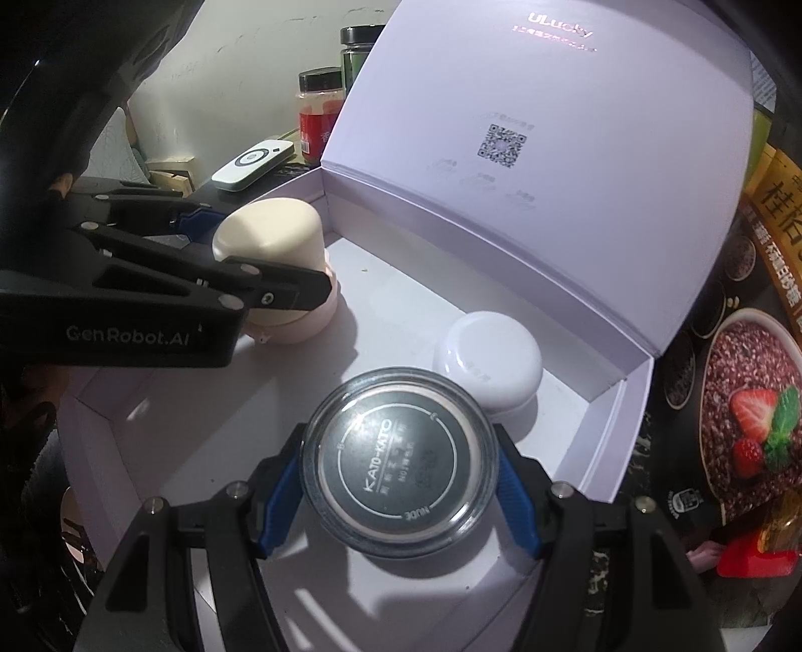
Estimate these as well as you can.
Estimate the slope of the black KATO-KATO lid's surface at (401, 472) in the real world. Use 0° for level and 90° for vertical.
3 deg

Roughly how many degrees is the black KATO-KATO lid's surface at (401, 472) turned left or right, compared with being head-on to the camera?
left by 2 deg

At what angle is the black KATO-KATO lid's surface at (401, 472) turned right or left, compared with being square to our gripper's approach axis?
left by 3 deg

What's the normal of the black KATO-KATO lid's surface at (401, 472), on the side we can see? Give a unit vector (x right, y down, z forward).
[-0.03, -0.54, -0.84]

